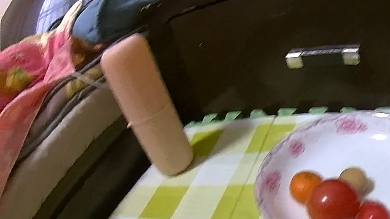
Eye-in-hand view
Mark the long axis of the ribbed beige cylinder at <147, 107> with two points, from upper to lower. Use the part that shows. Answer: <118, 42> and <180, 172>
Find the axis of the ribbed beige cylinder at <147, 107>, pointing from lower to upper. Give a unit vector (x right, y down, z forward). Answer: x=-0.38, y=-0.85, z=-0.36
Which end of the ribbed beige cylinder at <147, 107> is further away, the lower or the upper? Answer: Lower.
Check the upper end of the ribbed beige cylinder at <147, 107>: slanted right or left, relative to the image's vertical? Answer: Left.
